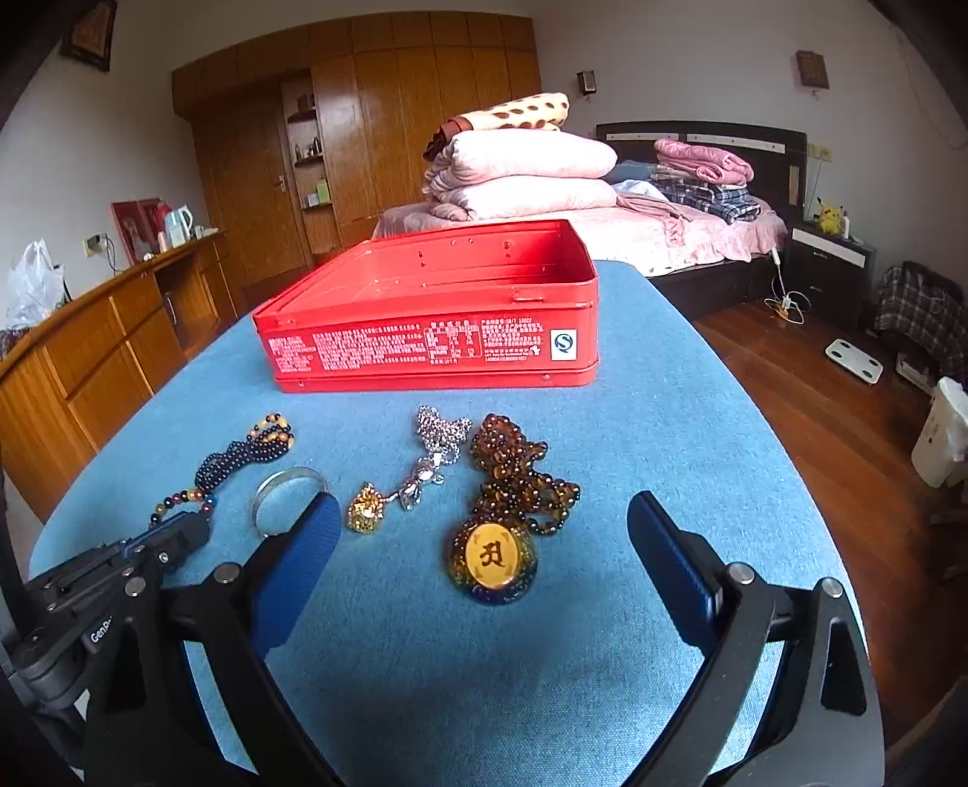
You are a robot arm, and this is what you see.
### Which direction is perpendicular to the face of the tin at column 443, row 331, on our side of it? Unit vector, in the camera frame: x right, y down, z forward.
[-0.13, 0.56, -0.82]

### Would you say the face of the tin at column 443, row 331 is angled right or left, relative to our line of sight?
left

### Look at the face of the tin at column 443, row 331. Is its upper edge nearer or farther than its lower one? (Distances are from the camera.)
nearer

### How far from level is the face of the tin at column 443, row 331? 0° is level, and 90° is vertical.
89 degrees

